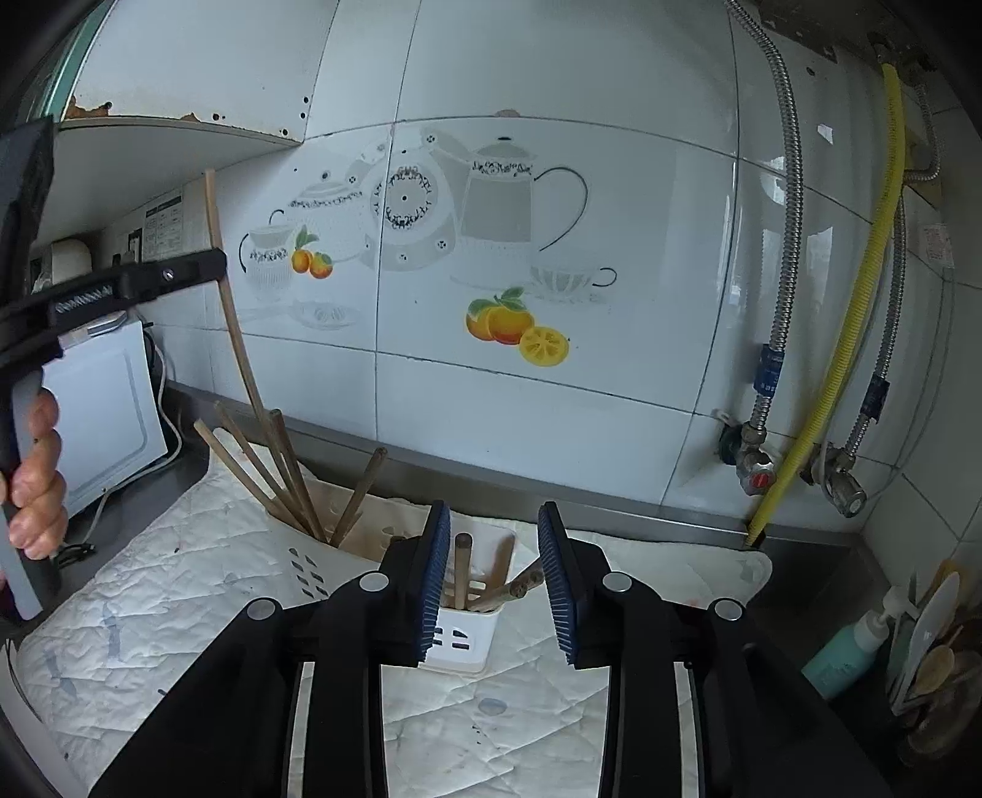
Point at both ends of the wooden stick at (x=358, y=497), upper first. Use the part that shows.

(x=383, y=447) and (x=333, y=547)

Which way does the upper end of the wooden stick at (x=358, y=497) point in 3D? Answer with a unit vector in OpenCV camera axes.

x=0.52, y=-0.74, z=-0.43

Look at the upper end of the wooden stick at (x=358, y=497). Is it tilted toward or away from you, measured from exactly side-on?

Toward me.

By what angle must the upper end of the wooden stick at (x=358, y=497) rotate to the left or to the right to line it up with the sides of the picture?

Turn it to the left by 27 degrees.

